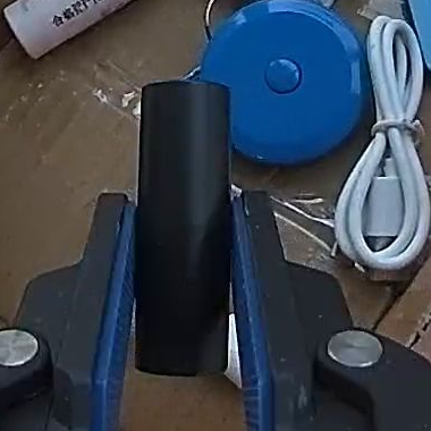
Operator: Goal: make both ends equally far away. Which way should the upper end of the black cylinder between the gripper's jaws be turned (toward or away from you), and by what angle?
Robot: turn it 2° toward me
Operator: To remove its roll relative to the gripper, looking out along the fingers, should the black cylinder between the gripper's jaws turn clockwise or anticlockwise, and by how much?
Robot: 0°
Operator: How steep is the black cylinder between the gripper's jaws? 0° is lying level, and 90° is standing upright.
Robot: 10°
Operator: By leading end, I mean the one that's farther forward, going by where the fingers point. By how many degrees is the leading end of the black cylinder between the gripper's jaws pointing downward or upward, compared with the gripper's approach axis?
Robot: 58° up
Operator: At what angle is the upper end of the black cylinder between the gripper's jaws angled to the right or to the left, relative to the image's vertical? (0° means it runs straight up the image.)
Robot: 0°
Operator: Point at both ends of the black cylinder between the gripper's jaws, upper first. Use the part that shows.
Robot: (x=185, y=80) and (x=183, y=375)
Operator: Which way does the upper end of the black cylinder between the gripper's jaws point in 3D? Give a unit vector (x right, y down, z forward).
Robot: (0.00, -1.00, 0.04)
